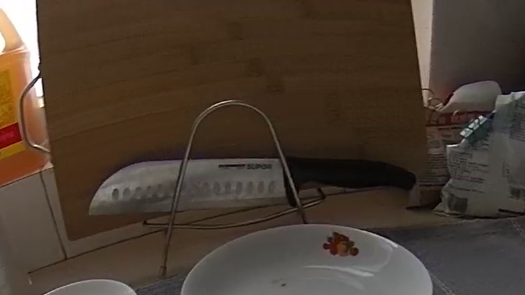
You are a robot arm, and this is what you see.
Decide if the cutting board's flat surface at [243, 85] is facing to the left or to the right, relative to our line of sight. Right.
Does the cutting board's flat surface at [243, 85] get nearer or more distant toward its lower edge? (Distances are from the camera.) Nearer.
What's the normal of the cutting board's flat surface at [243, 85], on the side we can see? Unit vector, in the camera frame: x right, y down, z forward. [0.21, -0.09, -0.97]
